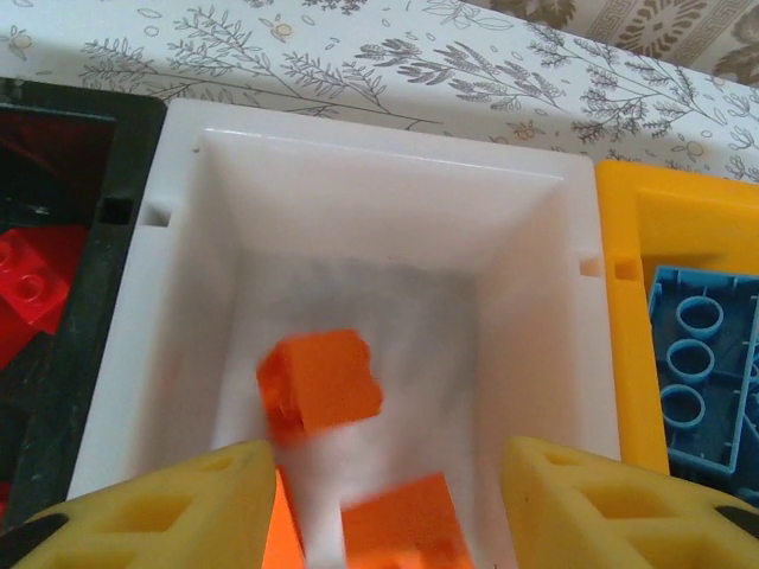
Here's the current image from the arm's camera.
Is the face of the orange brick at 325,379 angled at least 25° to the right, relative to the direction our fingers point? No
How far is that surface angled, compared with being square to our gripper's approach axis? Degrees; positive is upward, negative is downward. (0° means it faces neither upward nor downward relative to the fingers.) 39
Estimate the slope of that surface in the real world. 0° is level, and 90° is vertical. 7°
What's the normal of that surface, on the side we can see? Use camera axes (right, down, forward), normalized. (0.21, -0.24, -0.95)
